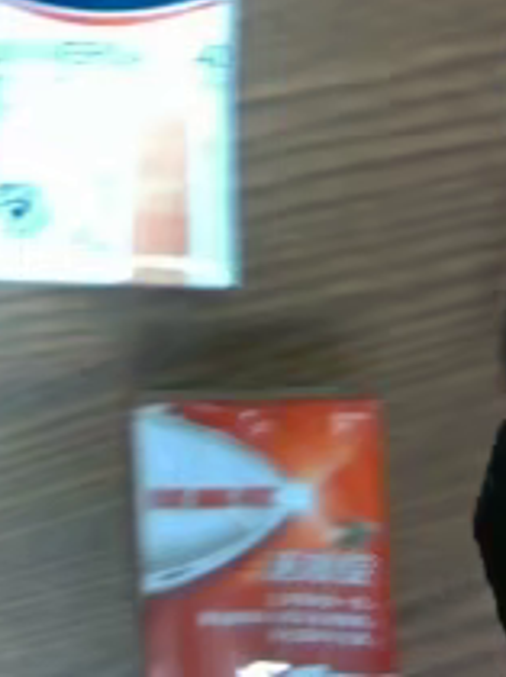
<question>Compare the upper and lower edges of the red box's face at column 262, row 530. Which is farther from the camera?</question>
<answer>lower</answer>
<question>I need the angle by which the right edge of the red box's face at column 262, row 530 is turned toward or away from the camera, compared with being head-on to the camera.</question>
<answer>9 degrees away</answer>
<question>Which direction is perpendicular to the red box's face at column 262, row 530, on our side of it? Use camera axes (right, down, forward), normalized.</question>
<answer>(0.14, 0.11, -0.98)</answer>
